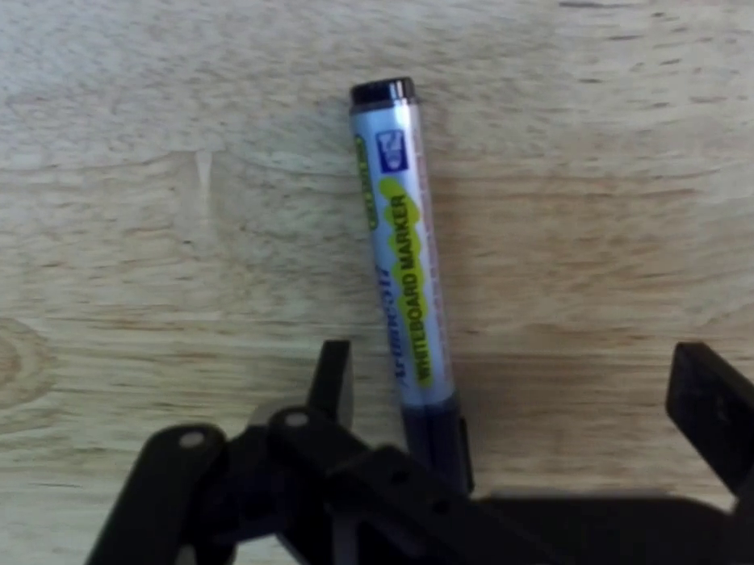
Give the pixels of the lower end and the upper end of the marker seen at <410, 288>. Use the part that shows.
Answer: <445, 495> and <376, 80>
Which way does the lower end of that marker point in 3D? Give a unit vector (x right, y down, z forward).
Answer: [0.17, 0.95, 0.28]
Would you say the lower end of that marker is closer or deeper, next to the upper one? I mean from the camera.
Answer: Deeper
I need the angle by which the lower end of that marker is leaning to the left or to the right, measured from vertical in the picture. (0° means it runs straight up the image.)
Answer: 9 deg right
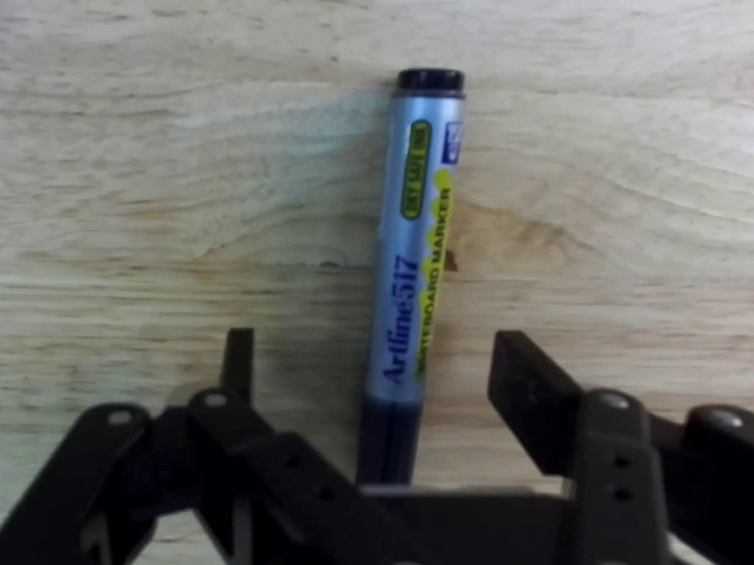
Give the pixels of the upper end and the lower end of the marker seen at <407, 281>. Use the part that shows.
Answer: <433, 69> and <381, 487>
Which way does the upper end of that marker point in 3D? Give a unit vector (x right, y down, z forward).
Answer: [0.10, -0.97, -0.23]
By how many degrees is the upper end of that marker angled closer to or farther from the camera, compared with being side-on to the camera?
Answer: 14 deg closer
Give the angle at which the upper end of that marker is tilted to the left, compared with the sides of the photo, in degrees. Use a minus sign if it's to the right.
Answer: -7
